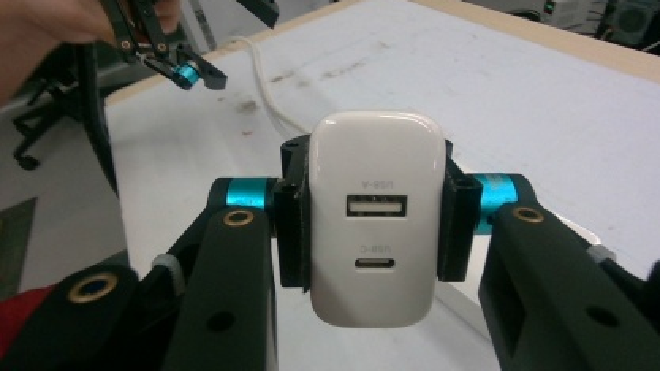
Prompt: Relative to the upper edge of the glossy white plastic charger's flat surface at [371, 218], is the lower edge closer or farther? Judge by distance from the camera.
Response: Farther.

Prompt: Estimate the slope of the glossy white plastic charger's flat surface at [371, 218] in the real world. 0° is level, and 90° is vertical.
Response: 54 deg.

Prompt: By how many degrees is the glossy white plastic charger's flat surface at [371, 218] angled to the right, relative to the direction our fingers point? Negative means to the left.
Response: -2

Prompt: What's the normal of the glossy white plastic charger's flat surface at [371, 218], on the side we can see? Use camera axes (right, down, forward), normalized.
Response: x=-0.04, y=0.18, z=-0.98

